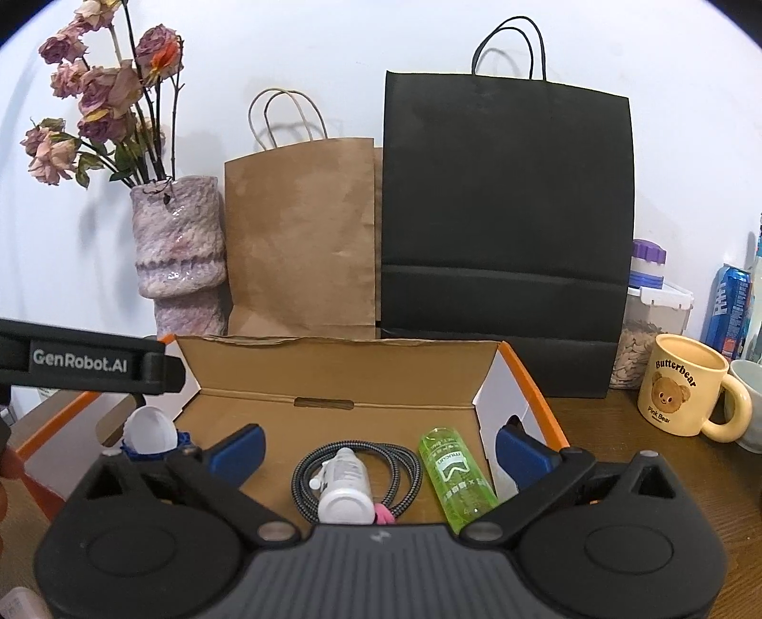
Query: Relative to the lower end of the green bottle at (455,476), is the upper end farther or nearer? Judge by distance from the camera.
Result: farther
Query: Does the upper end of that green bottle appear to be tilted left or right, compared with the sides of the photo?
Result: left
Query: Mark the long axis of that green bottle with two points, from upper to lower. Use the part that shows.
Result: (433,429) and (477,522)
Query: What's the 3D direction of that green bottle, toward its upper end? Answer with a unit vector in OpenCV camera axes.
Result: (-0.19, -0.36, 0.91)
